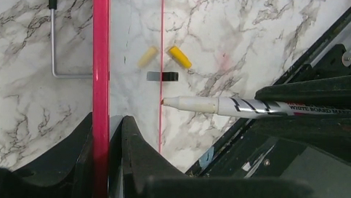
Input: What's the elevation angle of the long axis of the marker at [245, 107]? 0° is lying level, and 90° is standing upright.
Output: 46 degrees
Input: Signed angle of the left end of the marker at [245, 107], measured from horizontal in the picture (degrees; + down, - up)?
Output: -3
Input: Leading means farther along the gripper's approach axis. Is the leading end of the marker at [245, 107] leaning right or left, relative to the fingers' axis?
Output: Left
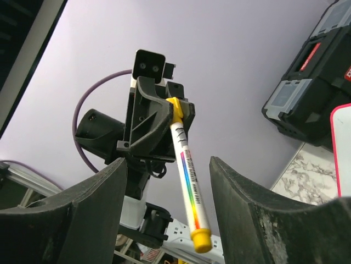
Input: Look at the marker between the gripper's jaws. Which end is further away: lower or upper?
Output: Upper
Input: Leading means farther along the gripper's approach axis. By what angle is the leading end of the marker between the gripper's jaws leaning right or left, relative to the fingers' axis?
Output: 7 degrees left
